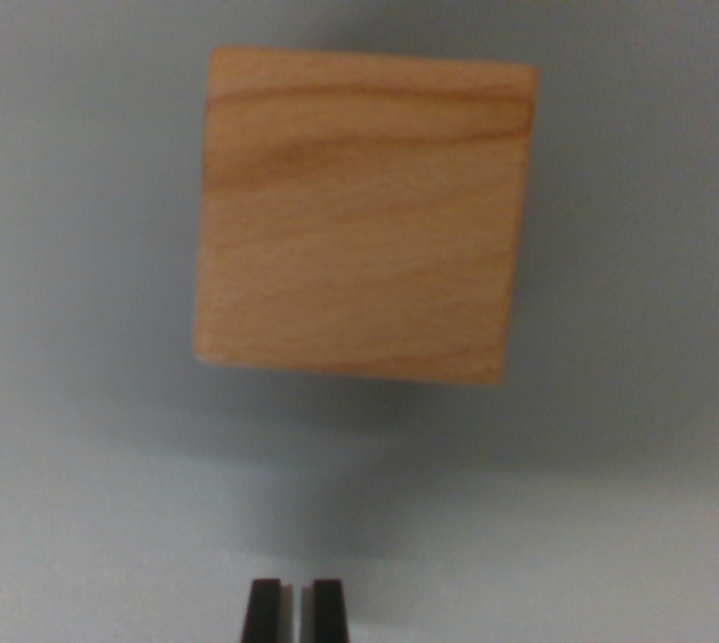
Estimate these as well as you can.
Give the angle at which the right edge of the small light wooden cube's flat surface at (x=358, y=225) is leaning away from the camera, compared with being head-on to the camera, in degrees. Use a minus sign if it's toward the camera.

0

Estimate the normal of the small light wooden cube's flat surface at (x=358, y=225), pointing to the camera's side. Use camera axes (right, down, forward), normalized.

x=0.01, y=0.10, z=-1.00

